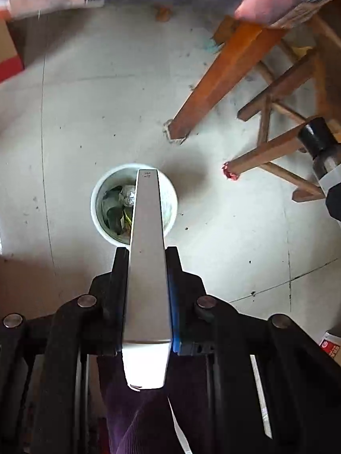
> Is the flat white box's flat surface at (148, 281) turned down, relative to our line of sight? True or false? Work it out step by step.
Normal (right, down, forward): [0.02, -0.82, -0.57]
Result: false
